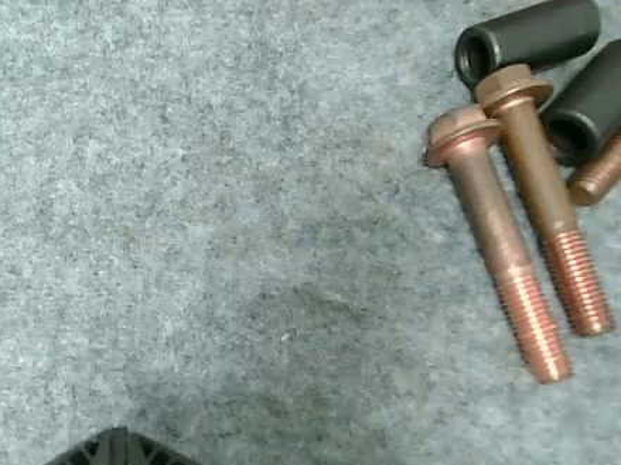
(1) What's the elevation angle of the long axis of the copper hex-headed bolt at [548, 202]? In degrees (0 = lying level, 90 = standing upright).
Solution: 7 degrees
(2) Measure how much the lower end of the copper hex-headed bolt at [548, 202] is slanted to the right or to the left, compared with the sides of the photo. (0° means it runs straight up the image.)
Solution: 19 degrees to the right
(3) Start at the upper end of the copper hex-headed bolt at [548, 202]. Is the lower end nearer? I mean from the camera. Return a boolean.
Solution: true
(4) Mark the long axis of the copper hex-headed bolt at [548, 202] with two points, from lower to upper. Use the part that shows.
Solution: [595, 334] and [501, 69]
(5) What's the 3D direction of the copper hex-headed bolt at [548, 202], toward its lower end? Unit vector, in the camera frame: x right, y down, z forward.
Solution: x=0.27, y=0.92, z=-0.28
